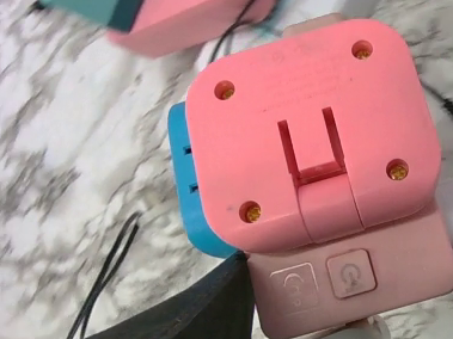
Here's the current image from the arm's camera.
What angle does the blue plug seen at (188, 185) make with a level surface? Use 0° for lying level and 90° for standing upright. 2°
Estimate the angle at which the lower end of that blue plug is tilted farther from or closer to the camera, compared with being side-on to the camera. 20° closer to the camera
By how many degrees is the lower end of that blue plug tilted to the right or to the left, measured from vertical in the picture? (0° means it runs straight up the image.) 12° to the right
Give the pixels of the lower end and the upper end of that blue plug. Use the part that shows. (205, 263) and (171, 104)
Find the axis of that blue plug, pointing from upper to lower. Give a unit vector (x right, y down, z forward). x=0.20, y=0.92, z=-0.34
